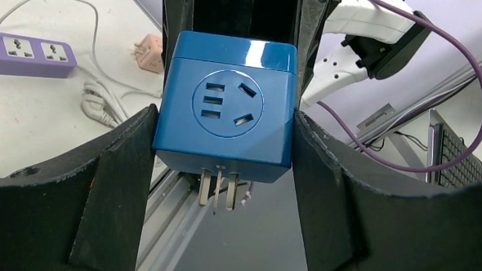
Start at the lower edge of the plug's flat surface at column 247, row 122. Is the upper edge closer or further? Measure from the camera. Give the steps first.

Normal (right, down, forward): [0.03, -0.26, -0.96]
Result: Further

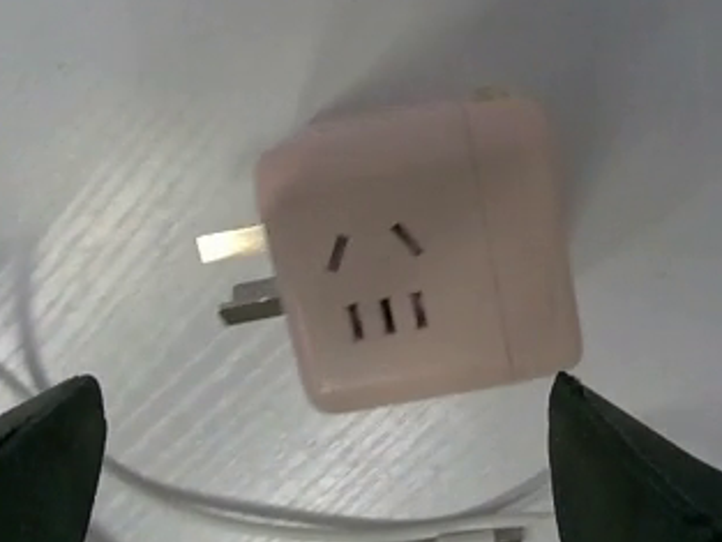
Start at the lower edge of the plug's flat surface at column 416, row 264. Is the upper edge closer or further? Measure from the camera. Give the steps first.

Normal (right, down, forward): [-0.07, 0.21, -0.98]
Result: Closer

